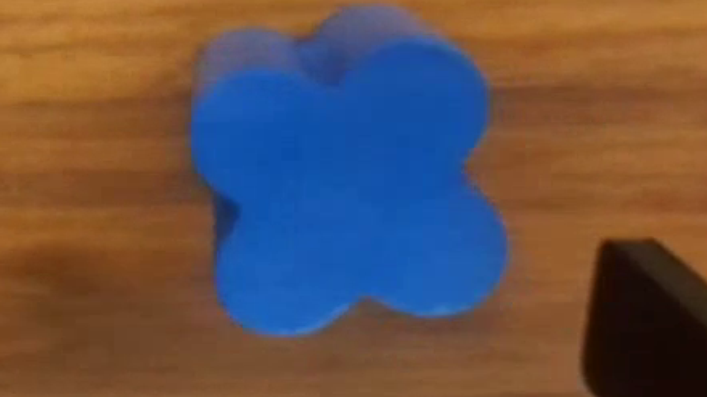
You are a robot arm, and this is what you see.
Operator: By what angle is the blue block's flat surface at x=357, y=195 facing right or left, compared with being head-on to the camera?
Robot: right by 7 deg
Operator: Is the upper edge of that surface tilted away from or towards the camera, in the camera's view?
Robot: towards
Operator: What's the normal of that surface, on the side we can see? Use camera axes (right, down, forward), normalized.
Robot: x=0.11, y=0.29, z=-0.95
